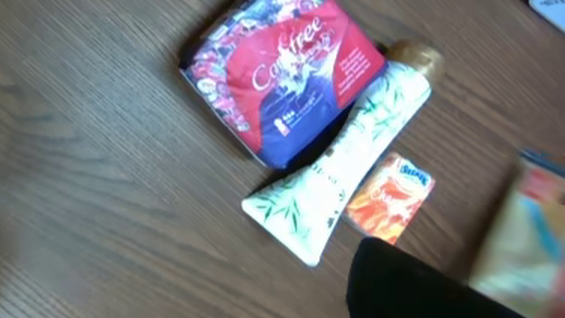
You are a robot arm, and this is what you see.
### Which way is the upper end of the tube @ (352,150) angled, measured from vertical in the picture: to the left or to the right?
right

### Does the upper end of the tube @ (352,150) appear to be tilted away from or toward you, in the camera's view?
away

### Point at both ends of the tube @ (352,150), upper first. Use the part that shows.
(434,49) and (278,241)

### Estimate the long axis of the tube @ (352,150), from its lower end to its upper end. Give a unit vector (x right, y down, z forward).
(0.61, -0.78, 0.18)

